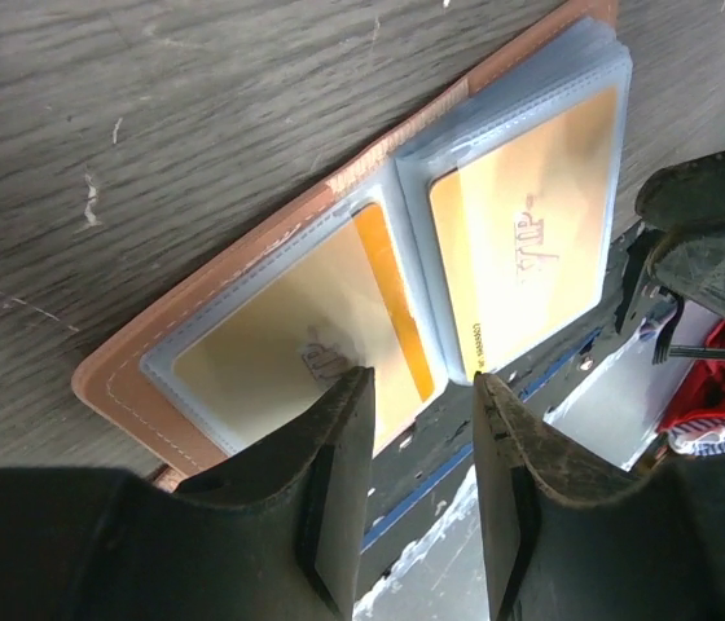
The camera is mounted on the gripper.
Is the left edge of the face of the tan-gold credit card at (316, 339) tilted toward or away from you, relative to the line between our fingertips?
toward me
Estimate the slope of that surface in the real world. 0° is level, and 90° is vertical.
1 deg
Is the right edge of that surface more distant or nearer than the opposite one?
more distant
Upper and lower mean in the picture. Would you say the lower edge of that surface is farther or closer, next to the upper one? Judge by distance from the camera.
farther
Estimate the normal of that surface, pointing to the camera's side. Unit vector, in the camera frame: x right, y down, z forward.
(0.64, 0.48, -0.61)
